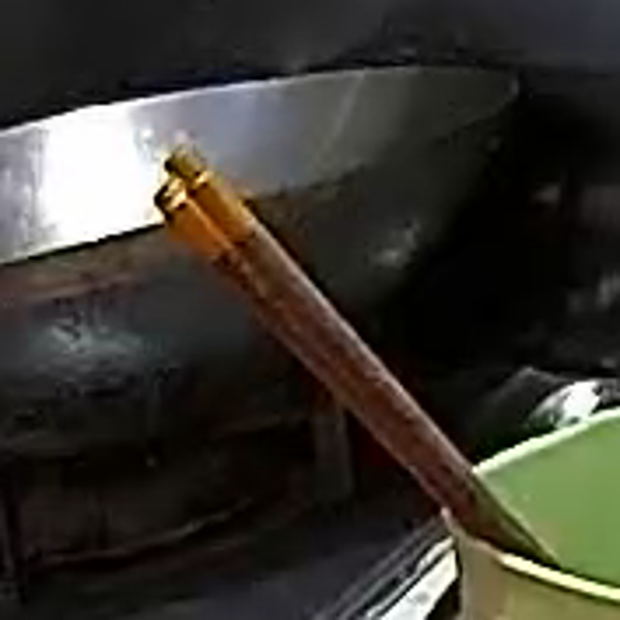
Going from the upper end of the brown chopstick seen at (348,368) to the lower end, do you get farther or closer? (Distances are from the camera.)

Farther

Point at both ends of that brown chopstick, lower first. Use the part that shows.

(540,577) and (162,159)

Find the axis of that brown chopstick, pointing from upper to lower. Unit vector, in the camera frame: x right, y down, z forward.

(0.64, 0.69, 0.35)

